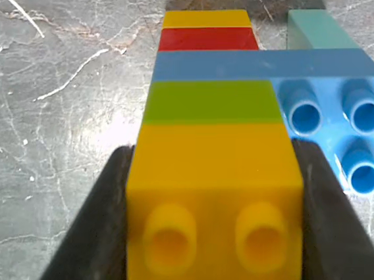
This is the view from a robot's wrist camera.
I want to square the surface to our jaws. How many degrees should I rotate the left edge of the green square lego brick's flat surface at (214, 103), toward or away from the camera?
Turn it away from the camera by 1 deg.
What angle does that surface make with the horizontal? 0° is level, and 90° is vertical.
89 deg.
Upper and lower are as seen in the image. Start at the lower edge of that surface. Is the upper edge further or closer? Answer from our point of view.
Further.
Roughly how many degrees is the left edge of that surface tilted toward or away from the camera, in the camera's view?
Toward by 2 deg.
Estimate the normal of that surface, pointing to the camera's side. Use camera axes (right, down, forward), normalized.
x=-0.01, y=-0.84, z=-0.53
